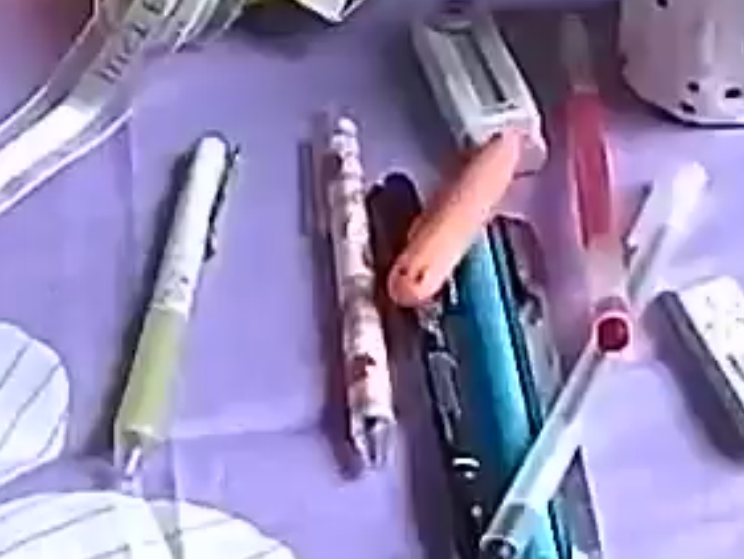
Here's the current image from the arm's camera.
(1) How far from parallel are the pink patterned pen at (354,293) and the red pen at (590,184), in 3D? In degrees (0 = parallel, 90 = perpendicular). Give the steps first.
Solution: Ends: upper (332,115); lower (375,469)
Axis, lower to upper (right, down, forward): (-0.10, -0.71, 0.69)
Other ends: upper (569,14); lower (610,353)
Other axis, lower to upper: (0.03, -0.68, 0.73)
Result: 8 degrees
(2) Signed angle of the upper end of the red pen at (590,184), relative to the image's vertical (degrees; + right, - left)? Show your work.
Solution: Ends: upper (569,14); lower (610,353)
Result: -7
